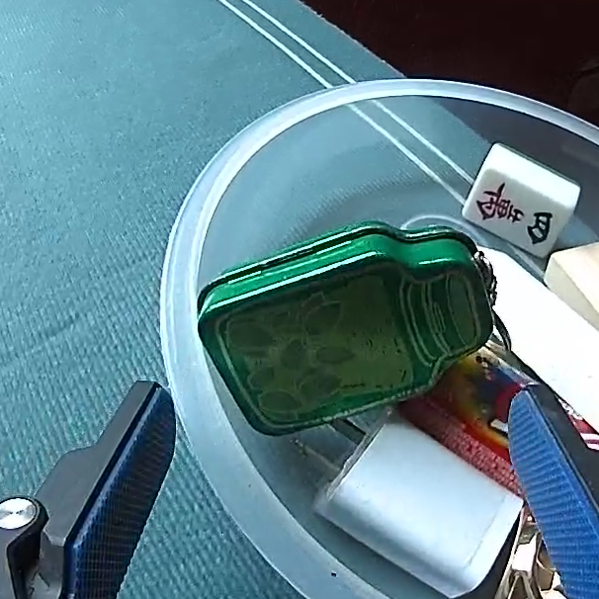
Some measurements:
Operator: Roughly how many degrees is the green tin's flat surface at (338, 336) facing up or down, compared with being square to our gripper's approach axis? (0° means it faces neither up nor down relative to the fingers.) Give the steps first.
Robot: Normal (right, down, forward): [-0.01, 0.38, -0.92]
Fingers: [0.05, -0.37, 0.93]
Result: Down by 1°
